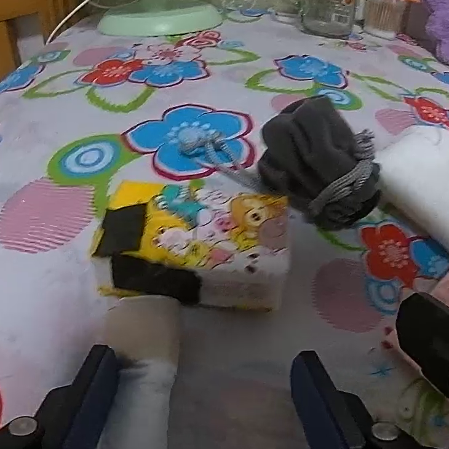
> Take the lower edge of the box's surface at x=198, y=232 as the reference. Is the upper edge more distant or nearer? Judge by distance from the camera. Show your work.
Normal (right, down, forward): [0.05, -0.72, -0.69]
Result: More distant
